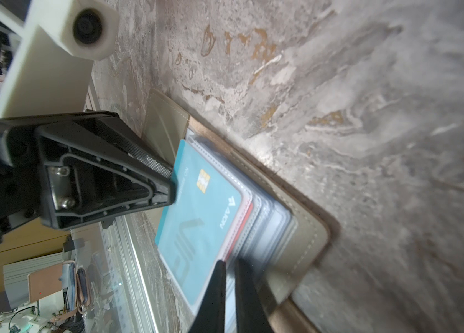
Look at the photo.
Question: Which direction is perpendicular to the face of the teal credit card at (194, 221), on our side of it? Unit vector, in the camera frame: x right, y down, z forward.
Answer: [-0.66, 0.07, -0.75]

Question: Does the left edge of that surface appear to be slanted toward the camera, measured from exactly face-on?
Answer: no

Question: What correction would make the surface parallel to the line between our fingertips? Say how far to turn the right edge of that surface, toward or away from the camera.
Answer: turn it away from the camera by 42 degrees

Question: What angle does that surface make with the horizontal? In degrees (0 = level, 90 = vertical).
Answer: 1 degree

